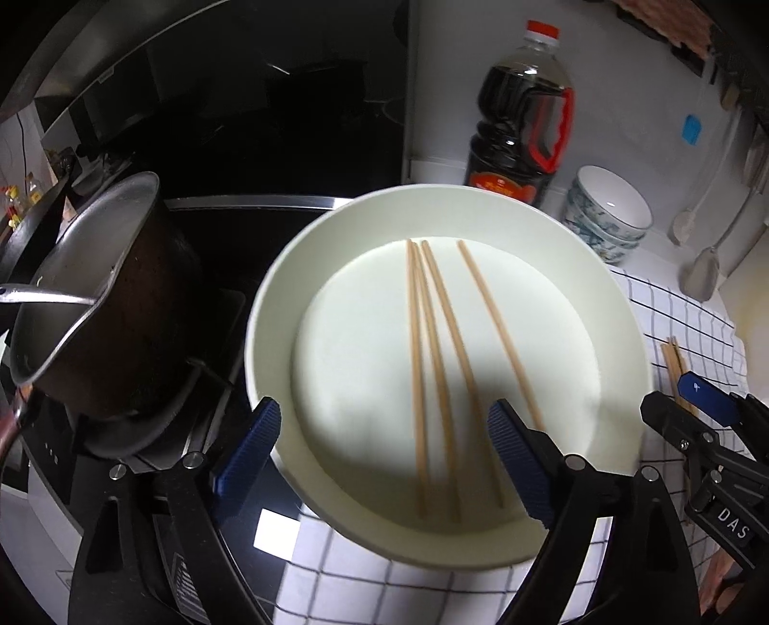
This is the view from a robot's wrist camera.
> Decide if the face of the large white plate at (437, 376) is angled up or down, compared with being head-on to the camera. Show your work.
Normal (right, down, forward): [0.02, -0.54, -0.84]
Result: Up
